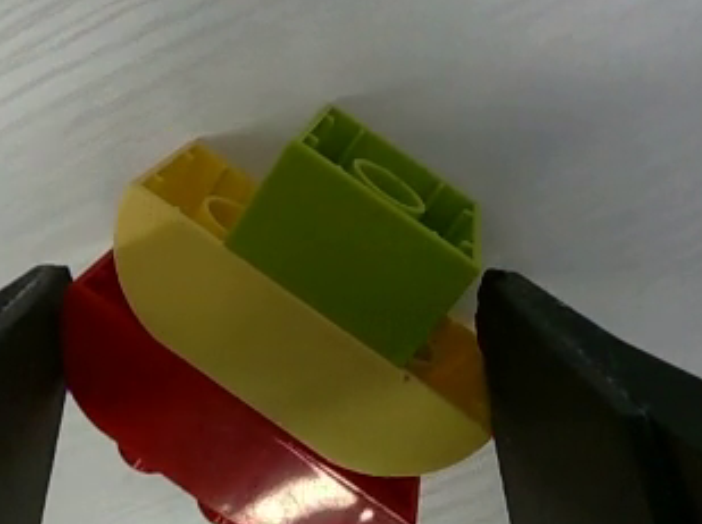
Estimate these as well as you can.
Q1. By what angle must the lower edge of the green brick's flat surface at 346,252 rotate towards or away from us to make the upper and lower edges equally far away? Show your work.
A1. Normal (right, down, forward): x=-0.10, y=0.29, z=-0.95
Result: turn it 16° towards us

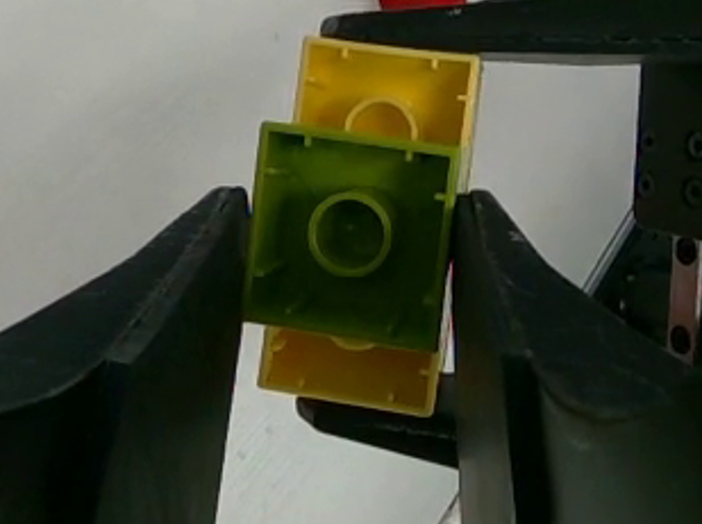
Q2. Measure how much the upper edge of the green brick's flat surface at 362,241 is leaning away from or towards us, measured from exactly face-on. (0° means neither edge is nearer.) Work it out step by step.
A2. Normal (right, down, forward): x=-0.08, y=0.19, z=-0.98
Result: 10° towards

